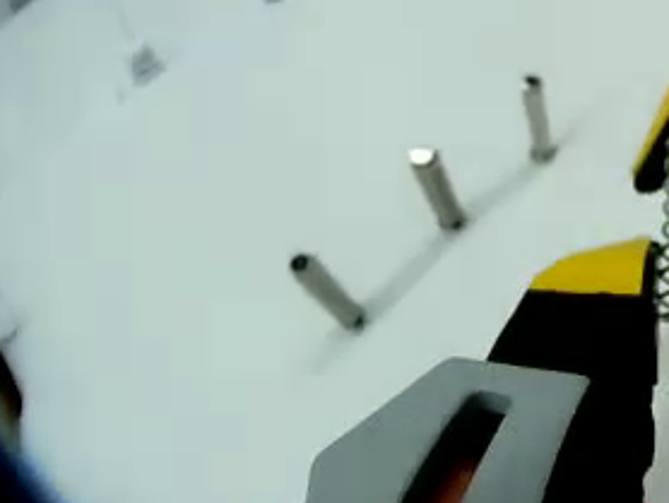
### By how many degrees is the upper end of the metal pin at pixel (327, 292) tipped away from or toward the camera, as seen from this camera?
Toward by 51°

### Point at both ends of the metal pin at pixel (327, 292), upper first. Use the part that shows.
(294, 256) and (362, 326)

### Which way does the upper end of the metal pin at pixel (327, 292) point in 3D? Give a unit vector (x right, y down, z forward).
x=-0.42, y=-0.52, z=-0.74

